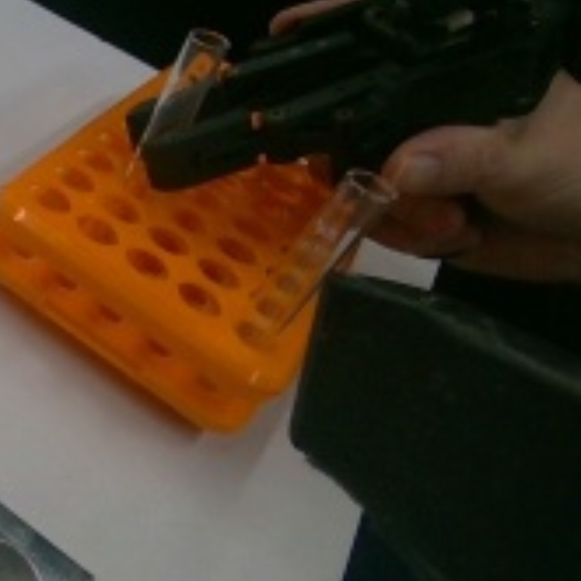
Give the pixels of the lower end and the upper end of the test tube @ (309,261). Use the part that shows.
(246,338) and (377,177)

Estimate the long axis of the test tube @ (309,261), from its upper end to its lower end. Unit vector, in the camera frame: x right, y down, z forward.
x=-0.49, y=0.70, z=0.52

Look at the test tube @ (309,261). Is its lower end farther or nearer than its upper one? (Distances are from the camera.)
Farther.

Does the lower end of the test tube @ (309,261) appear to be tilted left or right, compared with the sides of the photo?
Left.

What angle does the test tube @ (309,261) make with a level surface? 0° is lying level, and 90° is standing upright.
86°.

